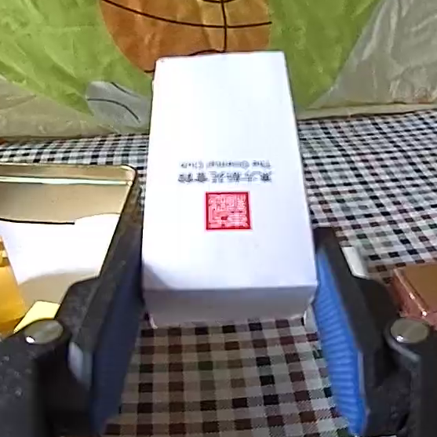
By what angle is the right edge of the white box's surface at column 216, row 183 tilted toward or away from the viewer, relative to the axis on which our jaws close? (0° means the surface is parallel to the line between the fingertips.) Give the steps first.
Normal (right, down, forward): [-0.02, -0.45, -0.89]
Line between the fingertips: [1.00, 0.01, 0.00]
Result: 1 deg toward the viewer.
